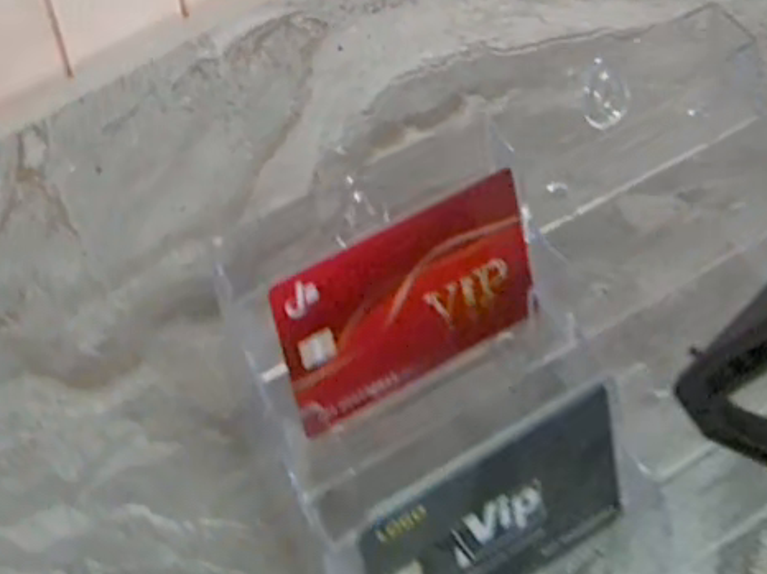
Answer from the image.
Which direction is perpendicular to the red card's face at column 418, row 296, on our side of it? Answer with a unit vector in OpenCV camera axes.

(0.41, 0.46, -0.79)

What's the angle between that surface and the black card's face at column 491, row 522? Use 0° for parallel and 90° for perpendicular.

8 deg.

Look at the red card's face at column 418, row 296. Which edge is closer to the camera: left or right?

Left.

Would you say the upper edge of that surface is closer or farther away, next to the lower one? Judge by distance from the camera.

Closer.

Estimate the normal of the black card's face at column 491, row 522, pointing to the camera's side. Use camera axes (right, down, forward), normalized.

(0.42, 0.57, -0.71)

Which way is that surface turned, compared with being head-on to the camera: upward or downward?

Down.

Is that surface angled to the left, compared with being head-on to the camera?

No.

